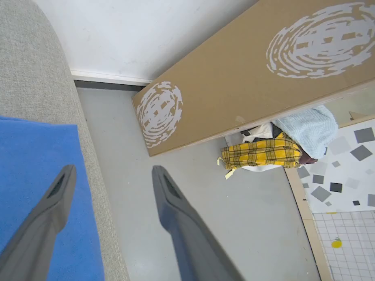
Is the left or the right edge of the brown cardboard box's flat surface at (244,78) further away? The left edge
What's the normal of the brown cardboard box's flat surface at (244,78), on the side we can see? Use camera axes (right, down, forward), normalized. [-0.59, 0.06, -0.81]
